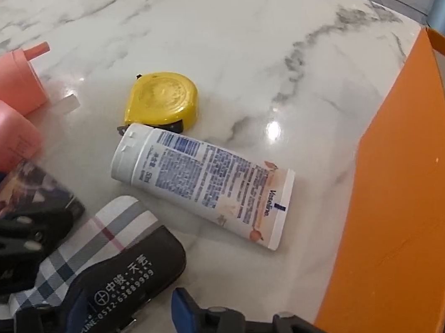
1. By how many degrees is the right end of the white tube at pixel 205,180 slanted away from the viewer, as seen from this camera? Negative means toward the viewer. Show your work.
Ends: right 289,220; left 118,143
Axis, left to right (right, down, forward): (0.91, 0.40, 0.12)
Result: 5
